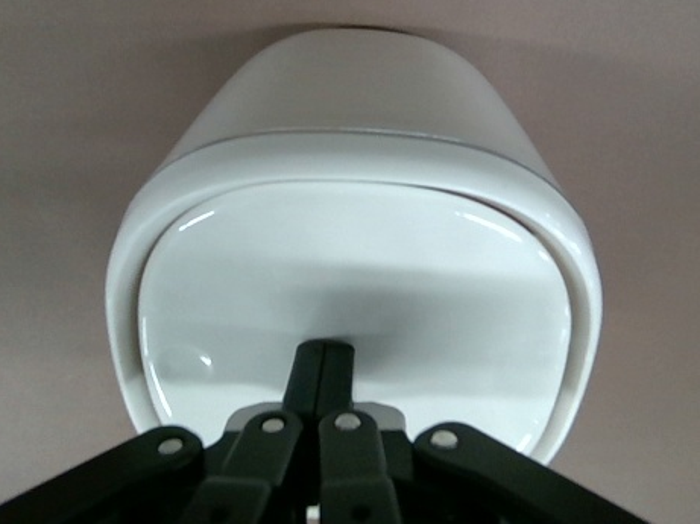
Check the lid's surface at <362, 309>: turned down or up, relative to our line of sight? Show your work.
Normal (right, down, forward): [-0.05, 0.60, -0.80]
Result: down
